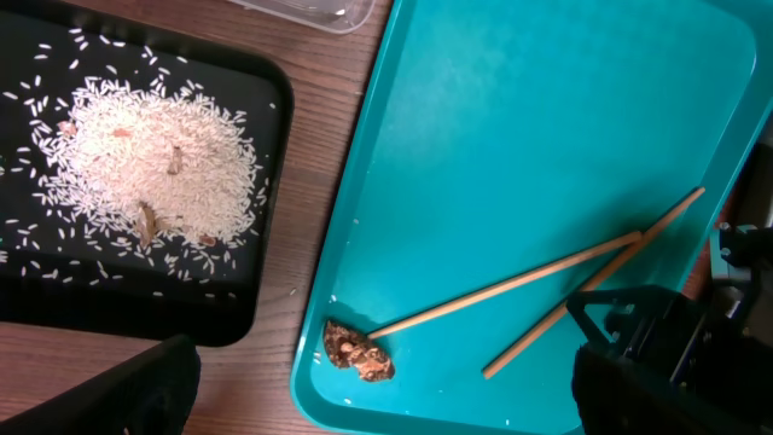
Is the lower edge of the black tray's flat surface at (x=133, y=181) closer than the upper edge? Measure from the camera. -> No
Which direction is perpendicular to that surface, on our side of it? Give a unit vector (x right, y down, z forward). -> x=0.15, y=0.25, z=-0.96
